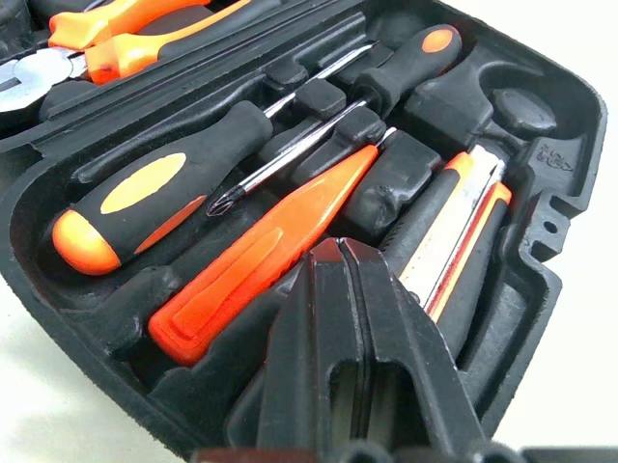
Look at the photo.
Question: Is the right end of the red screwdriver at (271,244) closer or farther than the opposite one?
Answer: Farther

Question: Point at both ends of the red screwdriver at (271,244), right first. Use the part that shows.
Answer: (375,145) and (161,348)

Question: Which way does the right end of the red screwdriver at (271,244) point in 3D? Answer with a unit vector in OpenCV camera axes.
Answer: x=0.61, y=-0.61, z=0.51

